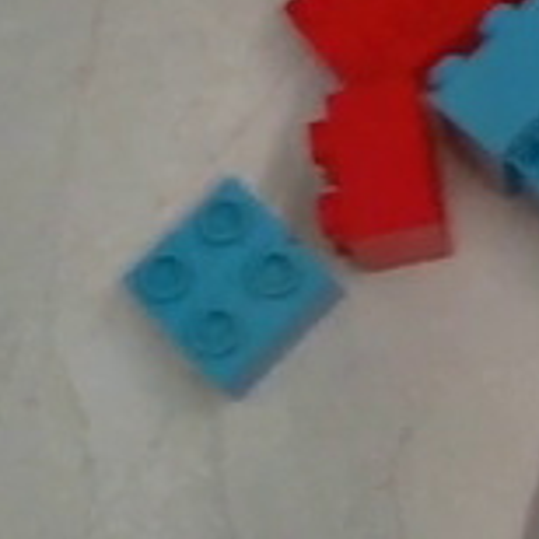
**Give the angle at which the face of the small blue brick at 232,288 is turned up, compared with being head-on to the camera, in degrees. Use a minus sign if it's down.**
12

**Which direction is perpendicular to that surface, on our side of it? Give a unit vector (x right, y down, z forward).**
[-0.25, -0.22, -0.94]

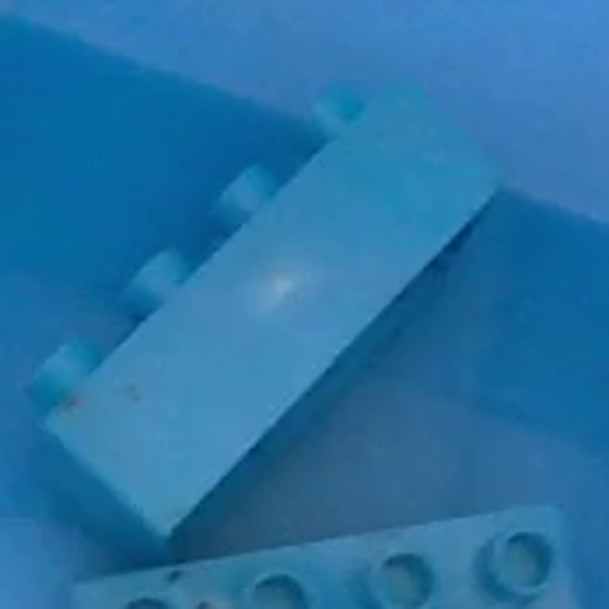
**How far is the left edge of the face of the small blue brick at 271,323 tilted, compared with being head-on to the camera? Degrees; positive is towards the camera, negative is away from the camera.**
8

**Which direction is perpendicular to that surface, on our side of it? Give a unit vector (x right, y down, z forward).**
[0.15, -0.35, -0.92]

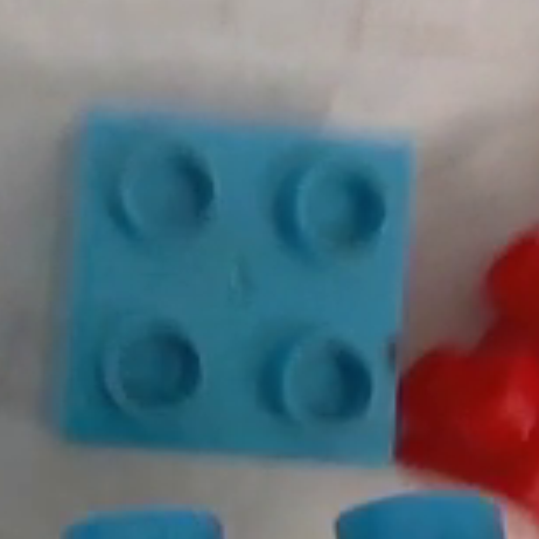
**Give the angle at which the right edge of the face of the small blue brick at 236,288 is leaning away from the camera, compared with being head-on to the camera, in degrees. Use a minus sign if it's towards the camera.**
14

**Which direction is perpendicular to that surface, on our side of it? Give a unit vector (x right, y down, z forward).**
[0.26, -0.04, -0.97]

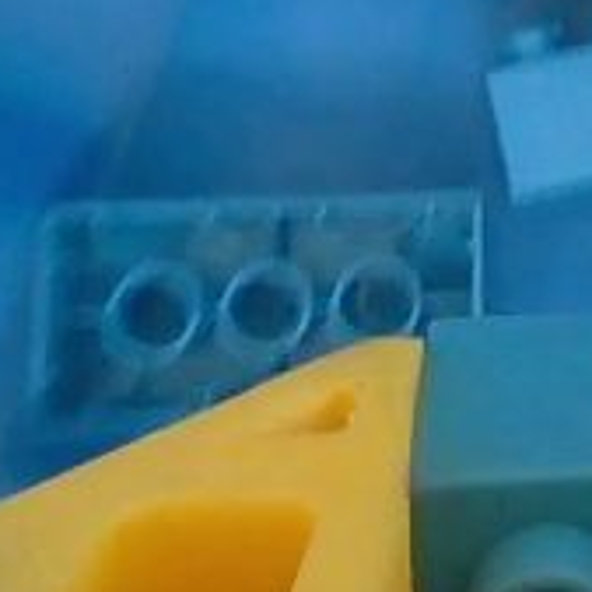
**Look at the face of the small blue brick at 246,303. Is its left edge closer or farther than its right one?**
Farther.

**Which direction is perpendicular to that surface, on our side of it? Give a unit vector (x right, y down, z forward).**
[-0.17, 0.00, -0.99]

